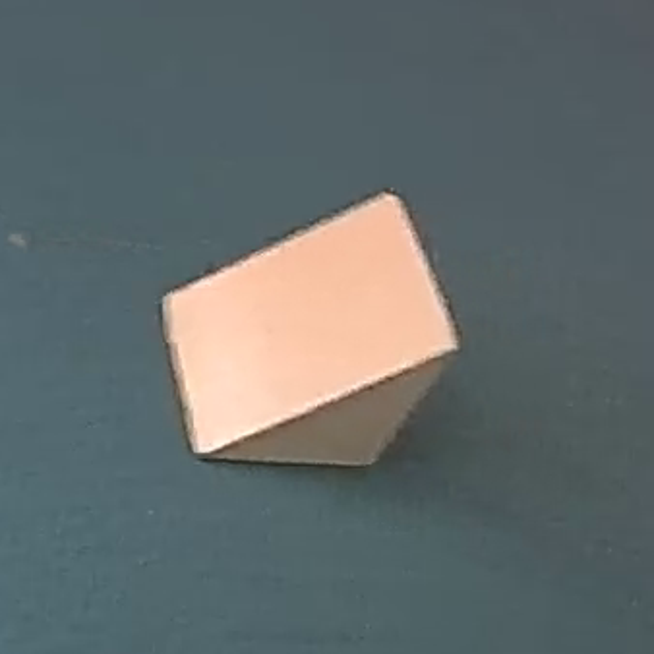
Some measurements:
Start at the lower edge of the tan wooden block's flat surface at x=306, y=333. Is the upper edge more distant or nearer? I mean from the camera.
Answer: more distant
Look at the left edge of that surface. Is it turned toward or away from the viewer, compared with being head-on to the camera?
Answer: away from the viewer
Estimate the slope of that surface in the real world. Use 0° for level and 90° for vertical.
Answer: 47°
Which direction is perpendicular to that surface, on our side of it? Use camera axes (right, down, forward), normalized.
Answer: x=-0.40, y=-0.49, z=-0.77
